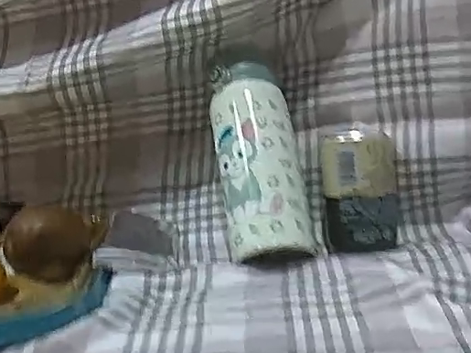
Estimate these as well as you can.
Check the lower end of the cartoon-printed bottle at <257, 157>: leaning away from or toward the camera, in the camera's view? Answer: toward the camera
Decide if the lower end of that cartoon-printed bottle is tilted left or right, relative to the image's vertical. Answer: right
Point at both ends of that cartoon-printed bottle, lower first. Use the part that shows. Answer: <278, 260> and <234, 54>
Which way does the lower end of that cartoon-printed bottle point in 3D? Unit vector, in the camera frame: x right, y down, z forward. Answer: [0.16, 0.86, -0.48]
